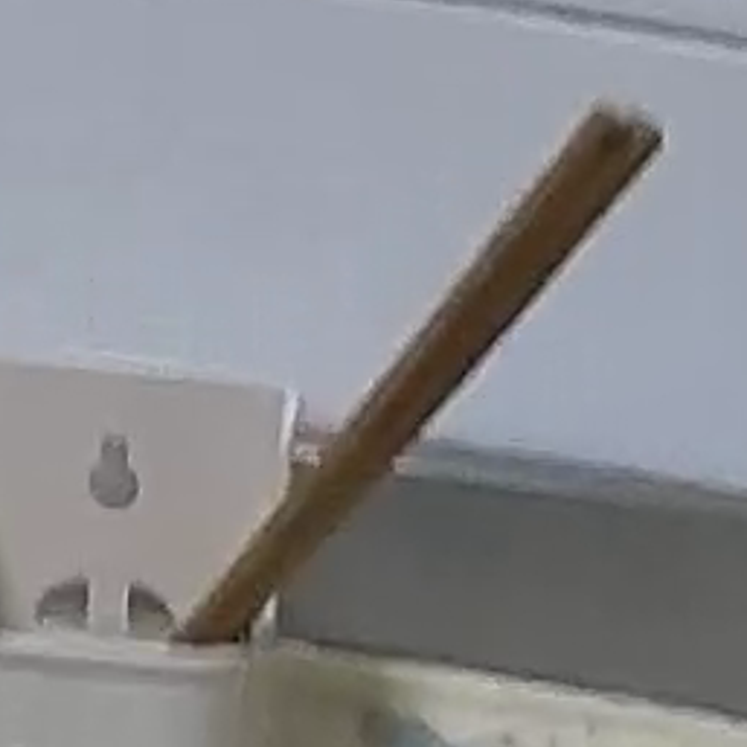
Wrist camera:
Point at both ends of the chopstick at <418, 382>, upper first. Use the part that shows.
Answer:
<641, 115> and <193, 652>
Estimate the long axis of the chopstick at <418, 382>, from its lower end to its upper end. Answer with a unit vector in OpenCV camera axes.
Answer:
x=0.53, y=-0.66, z=-0.53
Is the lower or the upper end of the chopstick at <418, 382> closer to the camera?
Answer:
The upper end.
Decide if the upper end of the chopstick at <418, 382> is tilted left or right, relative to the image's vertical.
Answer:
Right.
